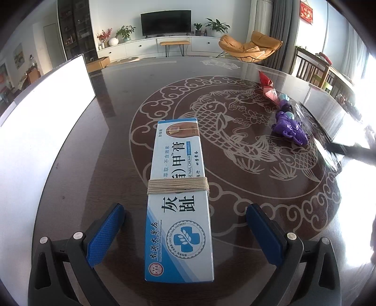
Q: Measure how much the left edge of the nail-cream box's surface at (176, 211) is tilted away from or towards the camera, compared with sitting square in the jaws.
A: away by 4°
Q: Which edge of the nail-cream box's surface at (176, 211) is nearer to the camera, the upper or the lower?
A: lower
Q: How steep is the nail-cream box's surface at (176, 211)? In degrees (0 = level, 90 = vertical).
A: 3°
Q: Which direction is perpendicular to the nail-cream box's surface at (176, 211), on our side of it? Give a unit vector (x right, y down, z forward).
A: x=-0.03, y=-0.62, z=-0.78
